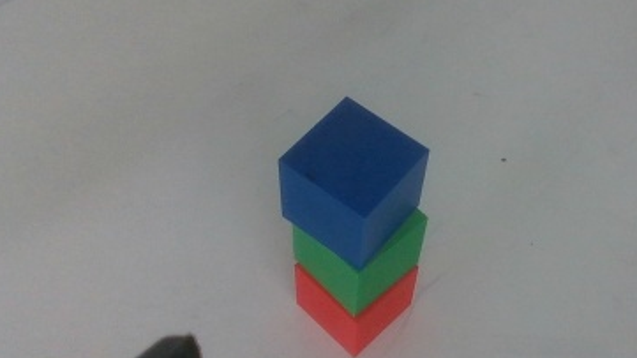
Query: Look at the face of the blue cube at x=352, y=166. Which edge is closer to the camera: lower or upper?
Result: The lower edge.
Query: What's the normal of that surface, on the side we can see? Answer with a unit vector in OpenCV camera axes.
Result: (-0.04, -0.48, -0.88)
